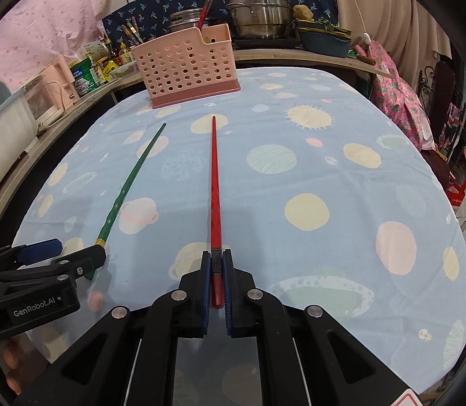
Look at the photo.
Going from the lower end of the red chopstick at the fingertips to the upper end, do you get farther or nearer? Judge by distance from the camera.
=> Farther.
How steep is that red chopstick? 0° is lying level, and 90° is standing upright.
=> 1°.
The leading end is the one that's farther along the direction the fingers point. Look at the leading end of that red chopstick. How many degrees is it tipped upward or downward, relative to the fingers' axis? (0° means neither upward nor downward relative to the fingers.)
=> Upward by 36°.
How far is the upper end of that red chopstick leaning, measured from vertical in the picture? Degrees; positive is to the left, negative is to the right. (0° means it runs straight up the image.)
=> 1
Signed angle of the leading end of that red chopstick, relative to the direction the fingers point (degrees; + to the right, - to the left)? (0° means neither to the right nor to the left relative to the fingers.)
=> -2
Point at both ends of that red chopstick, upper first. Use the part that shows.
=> [213, 116] and [217, 308]
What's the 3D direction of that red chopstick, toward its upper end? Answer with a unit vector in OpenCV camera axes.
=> [-0.07, -0.76, 0.65]
